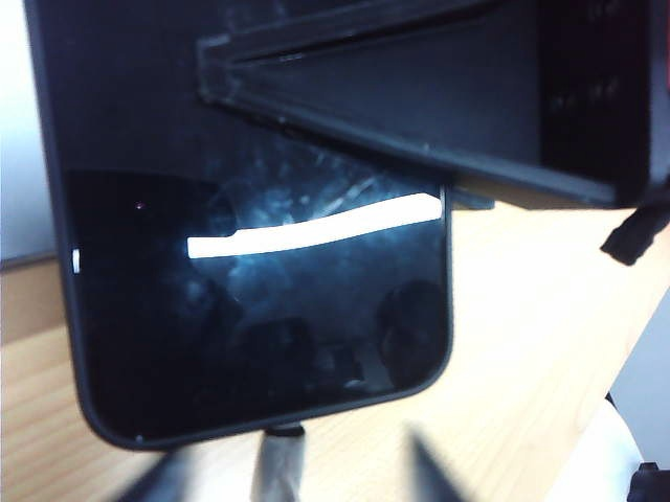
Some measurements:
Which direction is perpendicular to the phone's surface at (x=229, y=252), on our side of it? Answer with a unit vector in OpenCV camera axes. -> x=0.31, y=0.10, z=-0.95
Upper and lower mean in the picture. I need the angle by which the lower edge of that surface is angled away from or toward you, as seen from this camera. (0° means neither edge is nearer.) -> away by 6°
